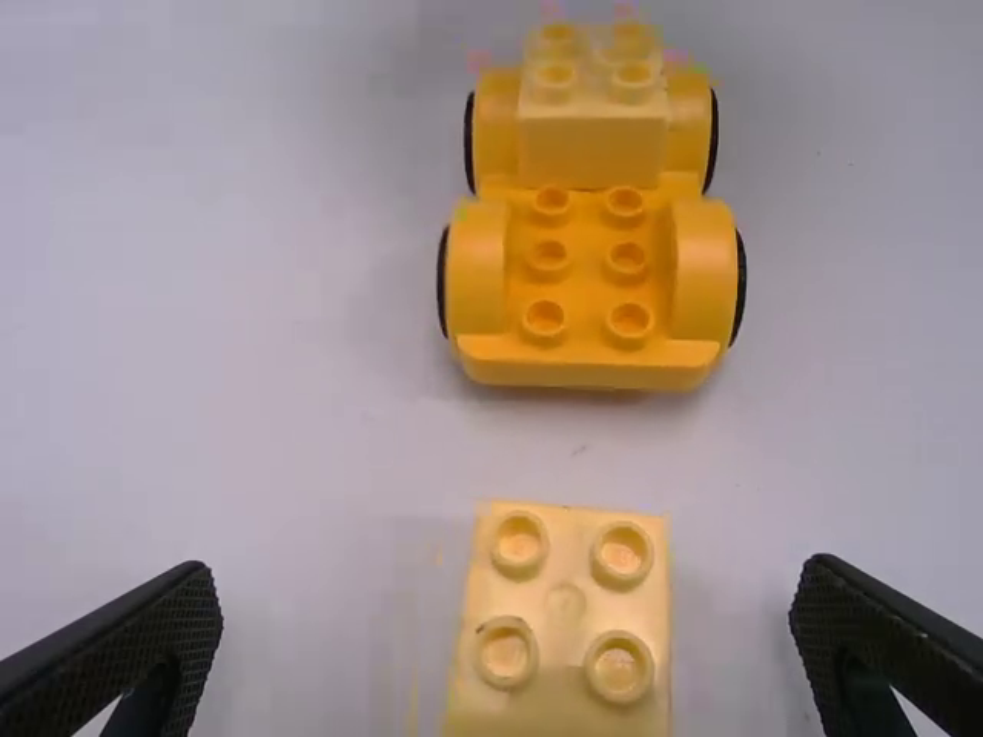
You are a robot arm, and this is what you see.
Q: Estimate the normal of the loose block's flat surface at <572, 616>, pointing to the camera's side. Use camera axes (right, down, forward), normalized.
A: x=-0.08, y=-0.55, z=-0.83
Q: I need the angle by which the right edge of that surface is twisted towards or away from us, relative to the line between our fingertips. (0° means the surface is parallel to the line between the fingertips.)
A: towards us by 3°
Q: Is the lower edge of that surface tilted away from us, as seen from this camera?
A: no
